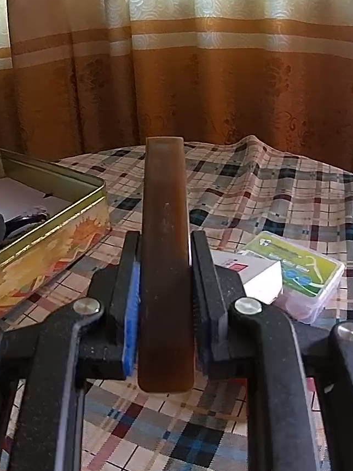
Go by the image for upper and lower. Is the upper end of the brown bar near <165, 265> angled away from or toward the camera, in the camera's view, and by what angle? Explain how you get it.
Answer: Ends: upper <164, 137>; lower <167, 392>
Axis, lower to upper (right, down, forward): [-0.03, -0.89, 0.46]
Result: Away from the camera by 26 deg.
